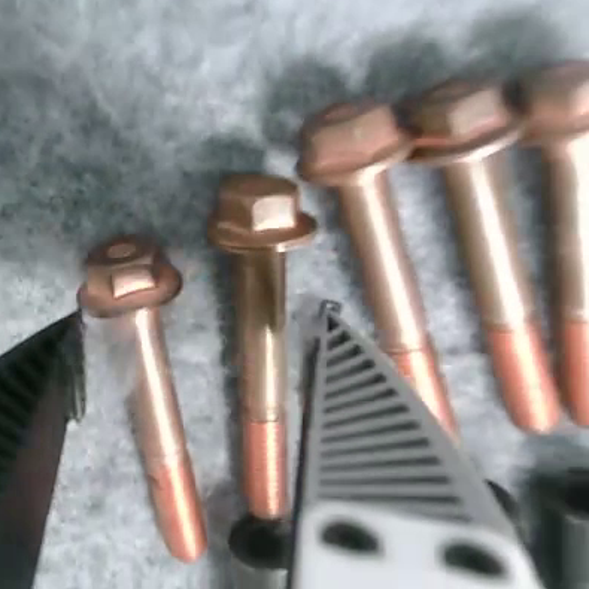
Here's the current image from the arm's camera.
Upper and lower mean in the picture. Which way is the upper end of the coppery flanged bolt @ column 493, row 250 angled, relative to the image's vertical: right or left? left
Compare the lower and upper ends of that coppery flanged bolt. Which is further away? the lower end
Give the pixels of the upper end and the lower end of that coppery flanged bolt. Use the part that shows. column 449, row 80 and column 540, row 430
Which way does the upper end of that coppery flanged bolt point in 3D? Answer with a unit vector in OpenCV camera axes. [-0.30, -0.80, -0.52]
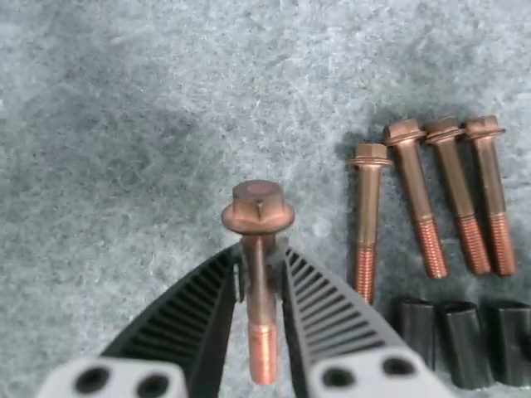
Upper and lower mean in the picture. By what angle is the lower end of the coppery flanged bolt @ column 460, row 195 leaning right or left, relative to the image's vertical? 15° right
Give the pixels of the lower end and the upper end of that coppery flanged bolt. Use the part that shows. column 481, row 273 and column 439, row 119
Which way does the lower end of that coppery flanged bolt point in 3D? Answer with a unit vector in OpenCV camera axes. [0.26, 0.96, 0.00]
